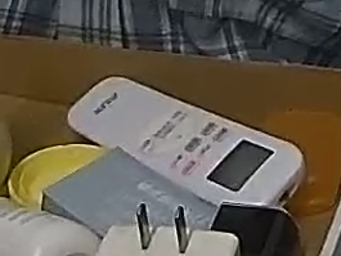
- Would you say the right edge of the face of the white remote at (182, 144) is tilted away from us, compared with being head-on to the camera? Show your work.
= Normal (right, down, forward): [-0.41, -0.70, -0.59]
Result: no
